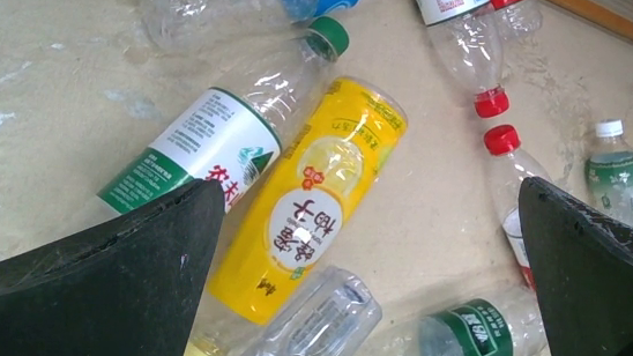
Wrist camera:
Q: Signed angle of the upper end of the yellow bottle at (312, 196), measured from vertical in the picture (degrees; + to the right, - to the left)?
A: 34
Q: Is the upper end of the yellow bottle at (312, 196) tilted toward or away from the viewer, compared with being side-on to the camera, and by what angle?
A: away from the viewer by 5°
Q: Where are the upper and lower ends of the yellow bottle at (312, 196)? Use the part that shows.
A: (381, 92) and (235, 312)
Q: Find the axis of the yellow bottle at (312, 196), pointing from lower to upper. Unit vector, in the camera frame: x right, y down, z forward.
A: x=0.55, y=-0.83, z=0.12
